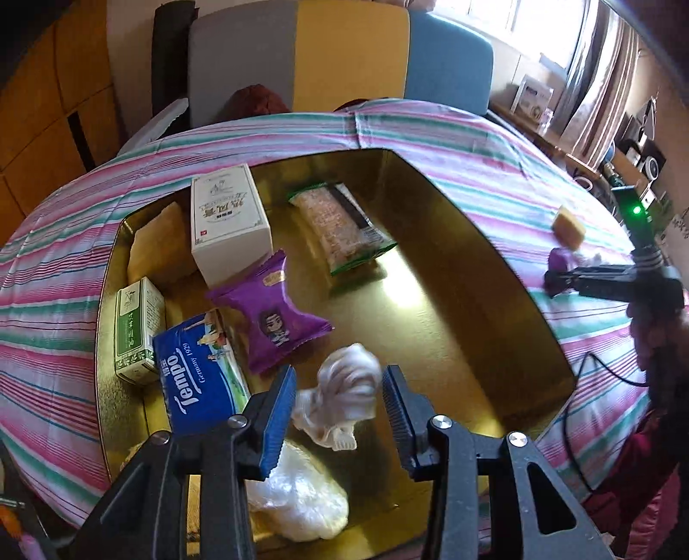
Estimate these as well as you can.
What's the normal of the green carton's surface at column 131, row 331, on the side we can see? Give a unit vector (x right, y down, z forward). (0.04, -0.57, -0.82)
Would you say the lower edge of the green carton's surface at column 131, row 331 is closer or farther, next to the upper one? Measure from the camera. Closer.
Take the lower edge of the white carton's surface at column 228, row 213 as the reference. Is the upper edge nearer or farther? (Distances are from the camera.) Farther.
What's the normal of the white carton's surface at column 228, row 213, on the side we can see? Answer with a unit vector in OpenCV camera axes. (0.09, -0.60, -0.80)
